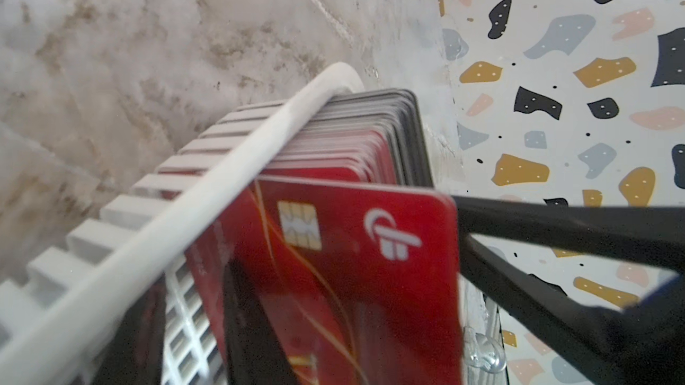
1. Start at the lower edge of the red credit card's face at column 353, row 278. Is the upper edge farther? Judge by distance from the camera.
No.
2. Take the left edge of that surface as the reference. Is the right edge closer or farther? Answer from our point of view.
Closer.
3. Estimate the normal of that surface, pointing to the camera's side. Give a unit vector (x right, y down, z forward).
x=-0.27, y=0.54, z=-0.80
